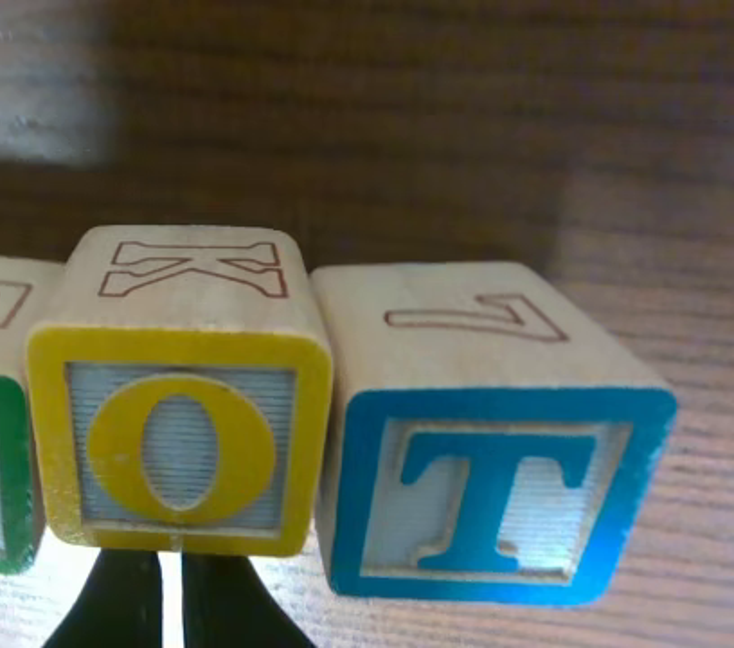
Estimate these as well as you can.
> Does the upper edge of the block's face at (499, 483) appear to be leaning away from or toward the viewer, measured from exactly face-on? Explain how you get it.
Normal (right, down, forward): [0.23, 0.43, -0.87]
Result: toward
